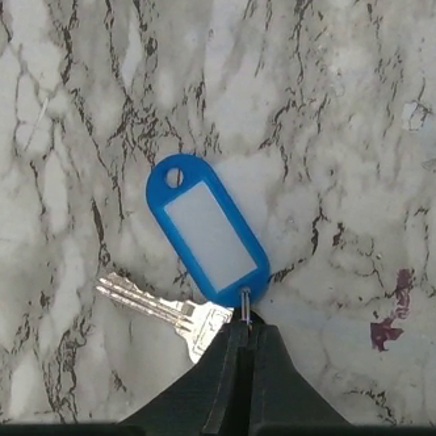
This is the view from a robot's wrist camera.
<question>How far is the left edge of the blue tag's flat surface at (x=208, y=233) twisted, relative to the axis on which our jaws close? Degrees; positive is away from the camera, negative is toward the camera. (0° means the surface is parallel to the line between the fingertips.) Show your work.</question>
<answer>Normal (right, down, forward): x=-0.24, y=-0.01, z=-0.97
Line between the fingertips: x=0.99, y=-0.01, z=-0.11
Result: 8</answer>
